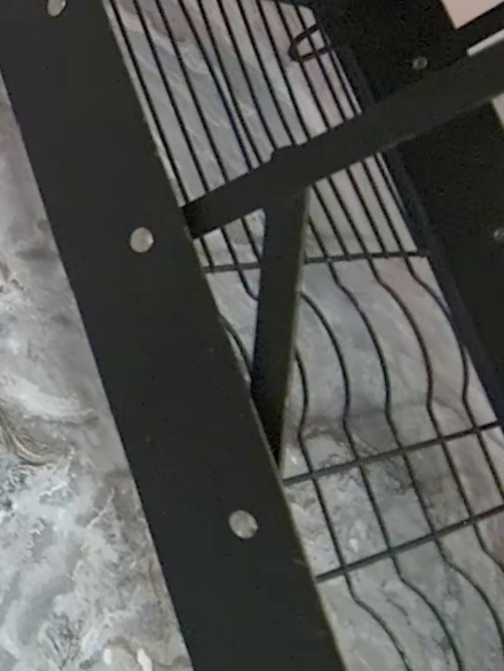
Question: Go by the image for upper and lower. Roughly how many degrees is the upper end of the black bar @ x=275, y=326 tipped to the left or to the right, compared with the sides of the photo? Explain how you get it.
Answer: Ends: upper x=286, y=192; lower x=265, y=458
Result: 4 degrees right

